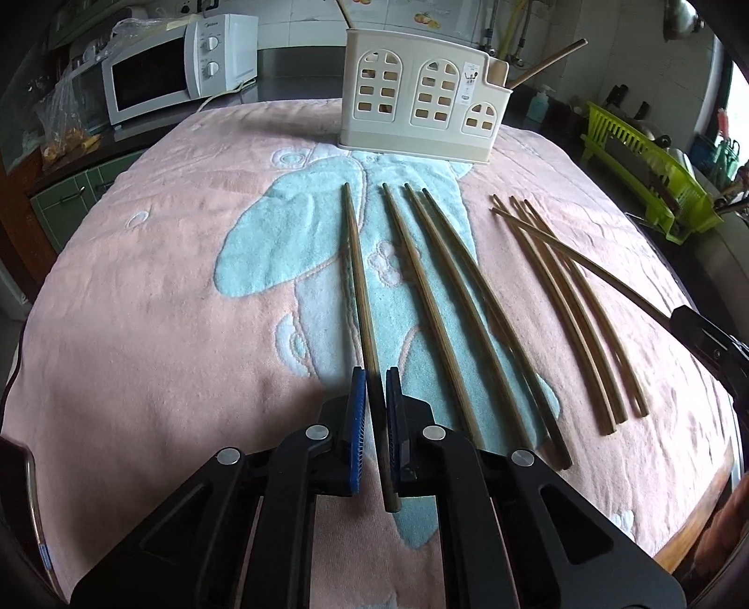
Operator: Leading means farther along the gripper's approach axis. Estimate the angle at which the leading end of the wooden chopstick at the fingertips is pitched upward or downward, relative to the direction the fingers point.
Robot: 38° up.
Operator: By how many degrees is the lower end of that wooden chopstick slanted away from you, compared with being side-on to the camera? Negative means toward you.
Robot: -40
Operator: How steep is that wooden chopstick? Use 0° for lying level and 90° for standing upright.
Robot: 0°.
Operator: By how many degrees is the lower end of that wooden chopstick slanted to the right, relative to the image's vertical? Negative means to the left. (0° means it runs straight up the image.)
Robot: 8
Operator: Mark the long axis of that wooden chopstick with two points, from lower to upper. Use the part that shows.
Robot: (393, 512) and (347, 182)
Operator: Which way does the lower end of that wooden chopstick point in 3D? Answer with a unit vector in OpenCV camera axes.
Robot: x=0.13, y=0.80, z=-0.59
